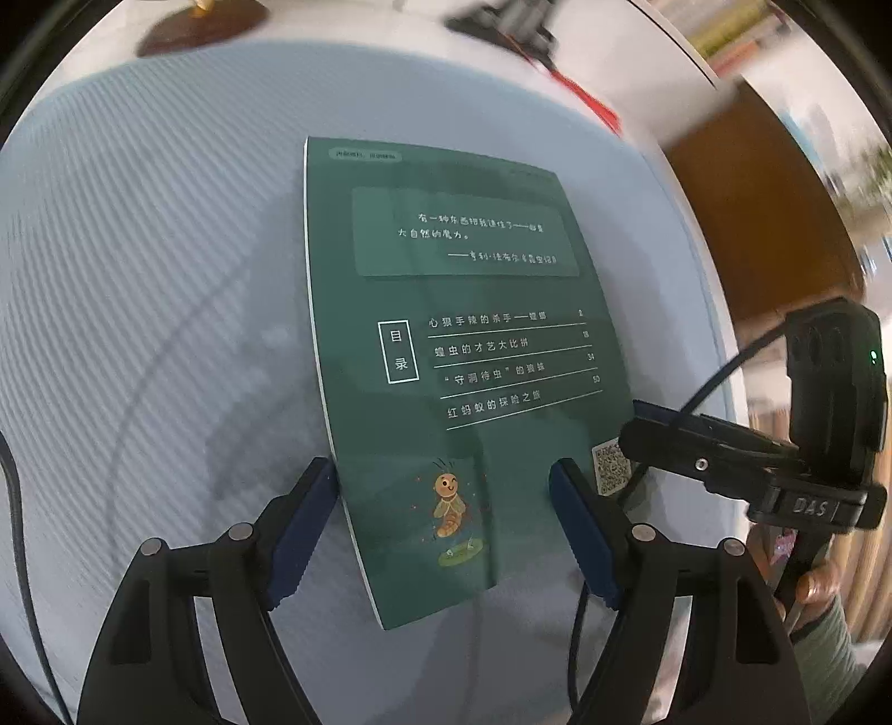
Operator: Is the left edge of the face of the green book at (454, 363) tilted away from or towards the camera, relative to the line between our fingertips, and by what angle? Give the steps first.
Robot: Normal (right, down, forward): x=0.40, y=-0.20, z=-0.89
Line between the fingertips: x=1.00, y=0.01, z=0.02
Result: 22 degrees towards the camera.
